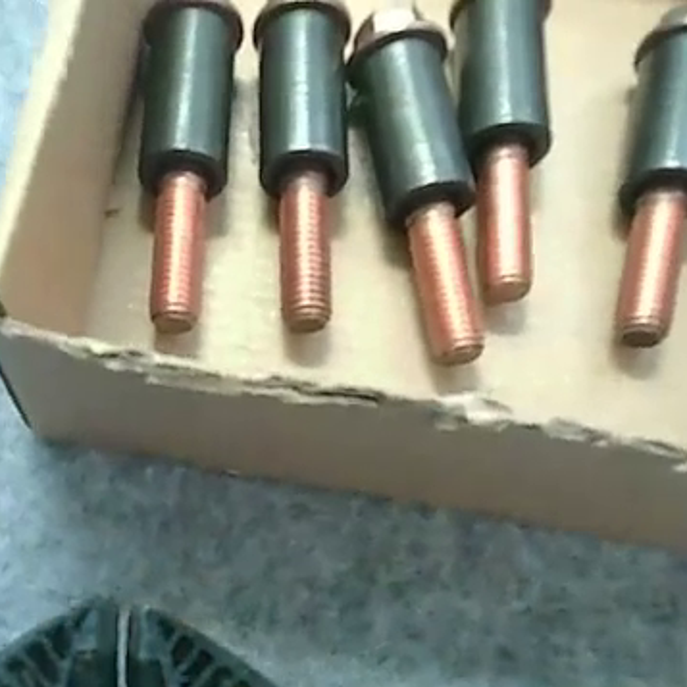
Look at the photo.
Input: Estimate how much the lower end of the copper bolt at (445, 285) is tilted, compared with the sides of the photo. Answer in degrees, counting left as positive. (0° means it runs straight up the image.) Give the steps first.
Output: Ends: lower (461, 364); upper (428, 205)
Result: -12
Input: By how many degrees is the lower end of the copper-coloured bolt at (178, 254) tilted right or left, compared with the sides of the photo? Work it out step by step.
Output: Ends: lower (175, 334); upper (181, 171)
Result: 2° left
